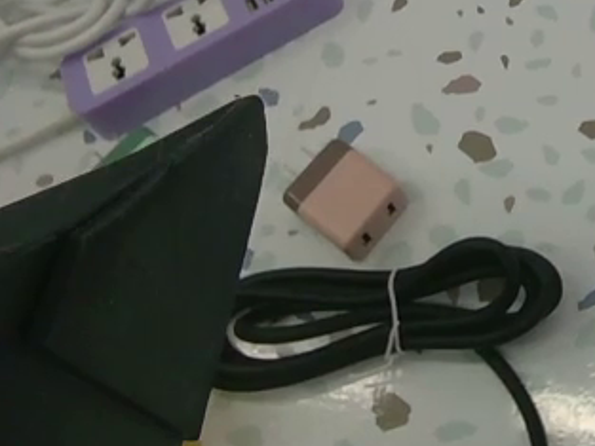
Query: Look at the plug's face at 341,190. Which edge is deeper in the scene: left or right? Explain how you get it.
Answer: Normal (right, down, forward): x=-0.33, y=-0.34, z=-0.88
Result: The left edge
